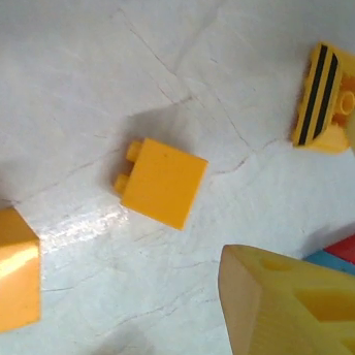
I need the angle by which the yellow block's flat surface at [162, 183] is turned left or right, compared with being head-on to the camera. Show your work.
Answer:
Normal (right, down, forward): x=-0.05, y=0.04, z=-1.00
Result: left by 5°
